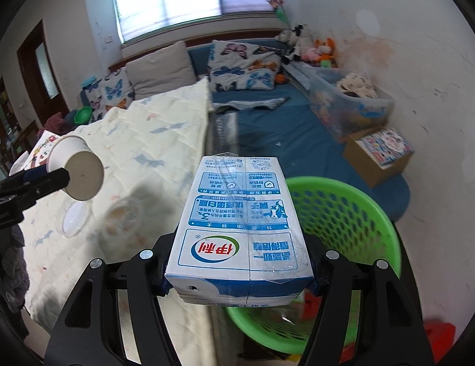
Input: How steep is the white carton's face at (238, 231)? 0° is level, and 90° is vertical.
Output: 17°
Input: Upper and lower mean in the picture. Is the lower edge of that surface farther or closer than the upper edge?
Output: closer
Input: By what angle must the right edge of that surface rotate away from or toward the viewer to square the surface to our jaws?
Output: turn it 1° toward the viewer
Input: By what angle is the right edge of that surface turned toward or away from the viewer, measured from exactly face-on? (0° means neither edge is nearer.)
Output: 1° away
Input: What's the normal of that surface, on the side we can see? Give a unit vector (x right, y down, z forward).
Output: [0.01, -0.81, -0.59]
